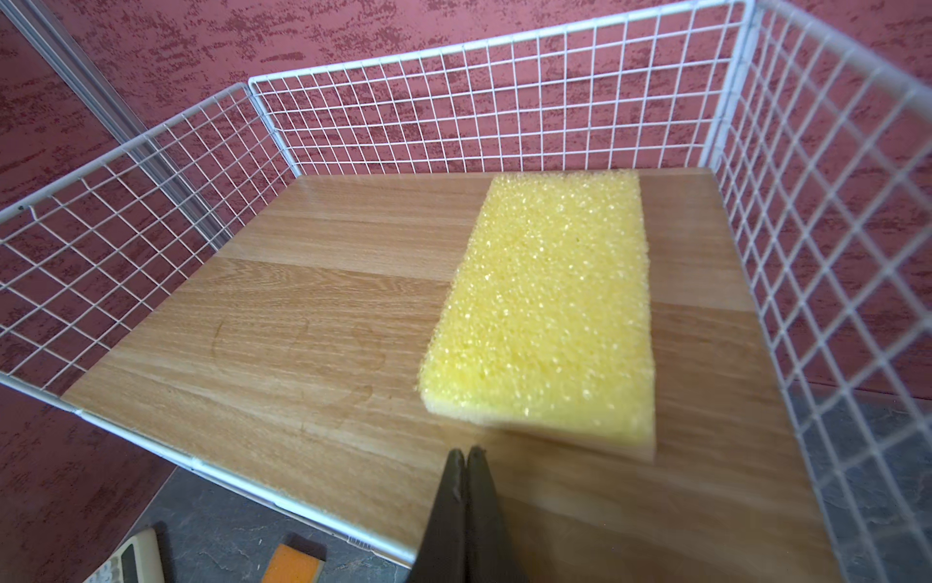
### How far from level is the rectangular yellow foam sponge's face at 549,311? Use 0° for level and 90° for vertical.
3 degrees

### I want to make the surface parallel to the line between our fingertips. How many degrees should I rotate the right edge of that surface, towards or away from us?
Turn it away from us by 10 degrees

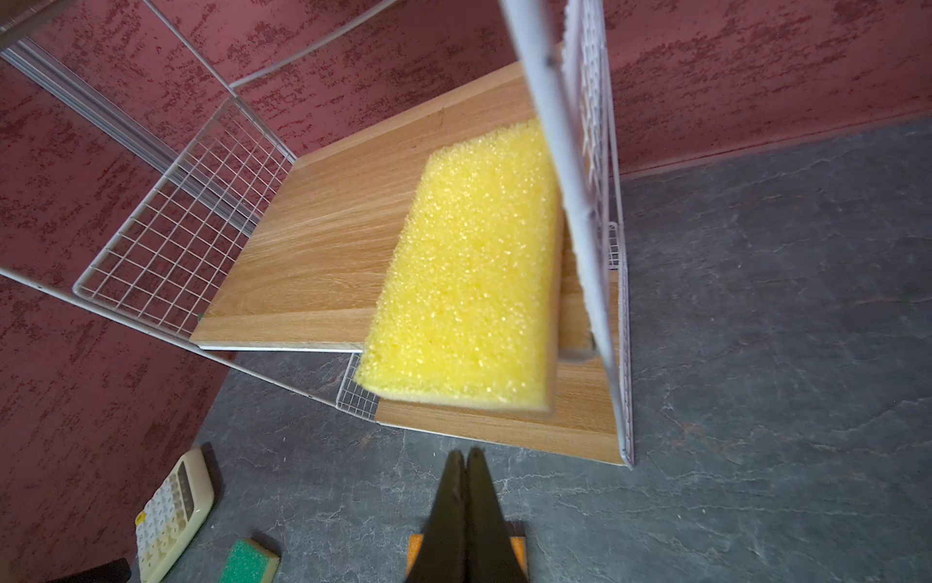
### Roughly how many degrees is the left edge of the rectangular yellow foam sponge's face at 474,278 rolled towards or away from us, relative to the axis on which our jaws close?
Away by 26 degrees

